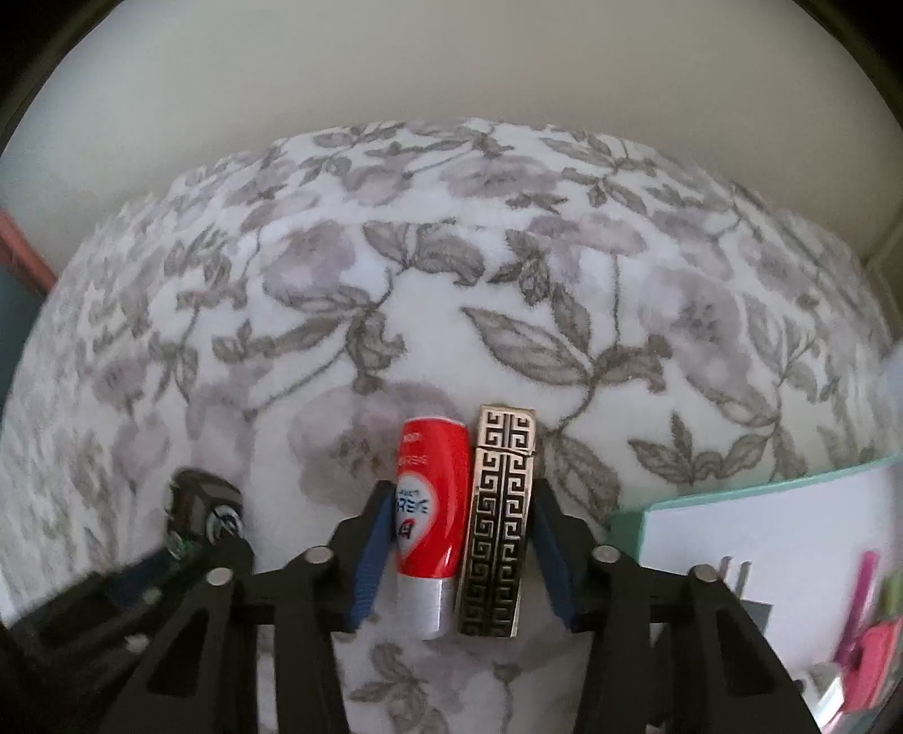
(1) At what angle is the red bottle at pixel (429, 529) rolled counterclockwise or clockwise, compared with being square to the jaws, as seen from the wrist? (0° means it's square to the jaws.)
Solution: Clockwise by 3 deg.
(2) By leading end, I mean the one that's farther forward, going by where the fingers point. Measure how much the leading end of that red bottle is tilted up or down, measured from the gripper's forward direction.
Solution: Up by 66 deg.
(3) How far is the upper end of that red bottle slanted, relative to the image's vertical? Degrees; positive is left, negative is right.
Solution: -2
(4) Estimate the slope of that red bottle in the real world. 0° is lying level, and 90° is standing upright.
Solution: 12 deg.
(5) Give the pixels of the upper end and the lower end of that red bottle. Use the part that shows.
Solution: (434, 416) and (426, 639)
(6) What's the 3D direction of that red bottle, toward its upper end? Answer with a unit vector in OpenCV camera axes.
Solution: [0.05, -0.97, 0.24]
